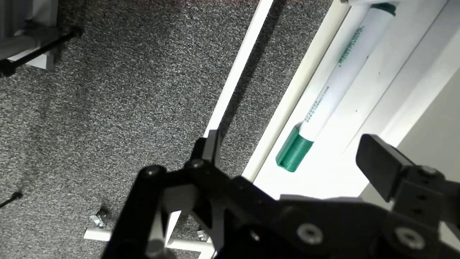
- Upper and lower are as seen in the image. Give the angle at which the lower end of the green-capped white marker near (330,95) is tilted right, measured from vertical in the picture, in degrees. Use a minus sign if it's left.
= -33
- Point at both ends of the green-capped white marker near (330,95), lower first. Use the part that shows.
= (283,168) and (389,3)
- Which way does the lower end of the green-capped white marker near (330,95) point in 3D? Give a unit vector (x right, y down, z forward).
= [-0.42, 0.83, 0.36]
